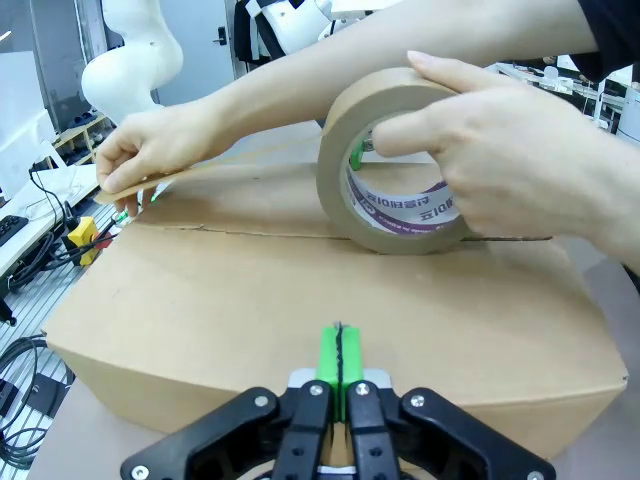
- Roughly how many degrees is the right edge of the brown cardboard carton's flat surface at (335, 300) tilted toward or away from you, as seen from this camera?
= 3 degrees toward
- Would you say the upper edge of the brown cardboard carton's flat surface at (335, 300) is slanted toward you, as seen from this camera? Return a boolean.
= False
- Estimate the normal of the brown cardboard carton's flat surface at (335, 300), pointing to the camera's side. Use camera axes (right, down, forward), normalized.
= (-0.07, -0.80, -0.59)
